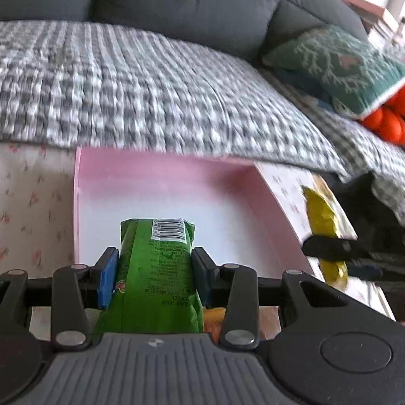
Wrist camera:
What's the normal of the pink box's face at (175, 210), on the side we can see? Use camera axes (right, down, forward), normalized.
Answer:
(0.36, -0.66, -0.66)
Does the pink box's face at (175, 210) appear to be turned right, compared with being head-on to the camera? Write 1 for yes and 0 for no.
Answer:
1
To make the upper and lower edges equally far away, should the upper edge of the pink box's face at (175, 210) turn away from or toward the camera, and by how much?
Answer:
Turn it toward the camera by 42°.
